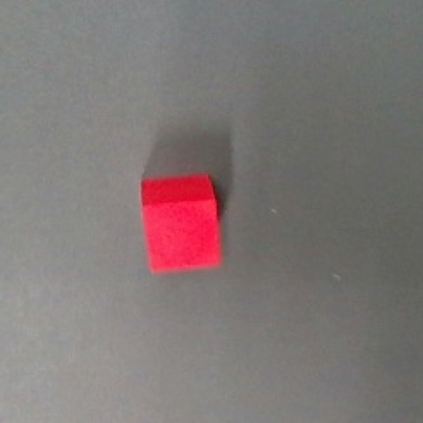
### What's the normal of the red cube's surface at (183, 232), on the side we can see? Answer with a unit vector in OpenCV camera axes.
[0.08, 0.36, -0.93]

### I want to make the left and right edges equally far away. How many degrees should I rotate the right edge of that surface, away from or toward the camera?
turn it toward the camera by 3°

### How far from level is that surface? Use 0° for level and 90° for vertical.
2°

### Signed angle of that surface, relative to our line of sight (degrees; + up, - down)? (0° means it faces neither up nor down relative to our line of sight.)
-23

